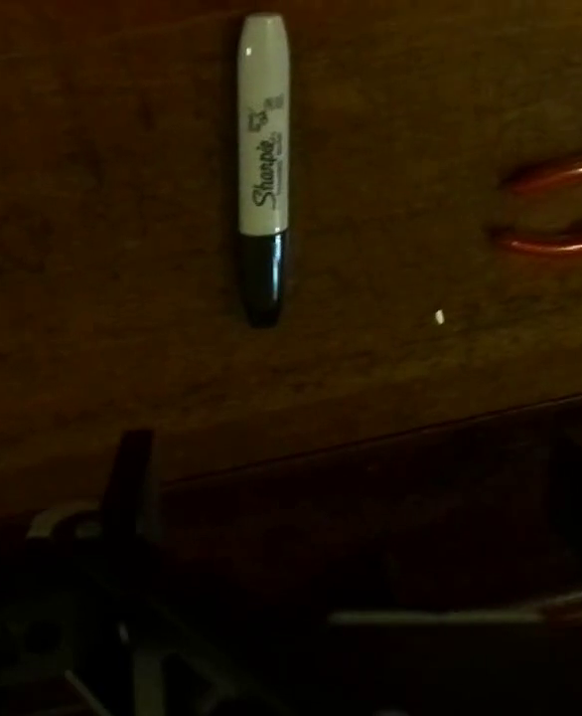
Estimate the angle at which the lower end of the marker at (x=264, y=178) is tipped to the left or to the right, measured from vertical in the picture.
0 deg

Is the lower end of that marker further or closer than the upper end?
Further

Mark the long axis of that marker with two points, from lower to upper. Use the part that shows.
(x=262, y=326) and (x=265, y=13)

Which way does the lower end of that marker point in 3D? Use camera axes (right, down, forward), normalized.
[-0.03, 0.83, 0.55]

